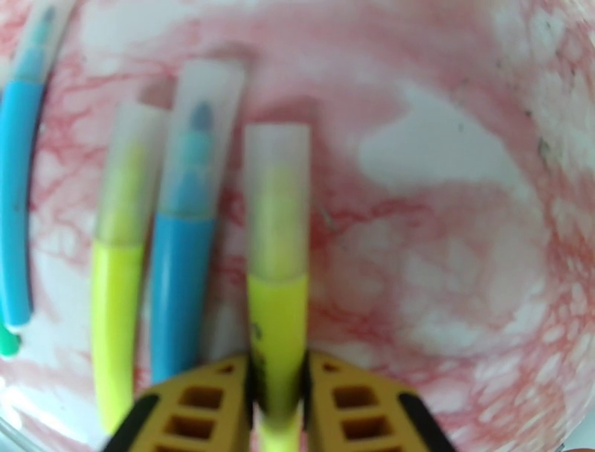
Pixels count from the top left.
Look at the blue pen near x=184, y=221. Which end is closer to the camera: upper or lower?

upper

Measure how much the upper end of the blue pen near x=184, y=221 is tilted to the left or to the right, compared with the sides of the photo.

7° right

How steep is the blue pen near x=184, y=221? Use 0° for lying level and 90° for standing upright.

9°

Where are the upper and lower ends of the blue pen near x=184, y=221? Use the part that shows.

x=216, y=57 and x=173, y=384

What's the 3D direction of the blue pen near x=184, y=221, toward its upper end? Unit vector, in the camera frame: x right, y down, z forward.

x=0.17, y=-0.98, z=-0.11

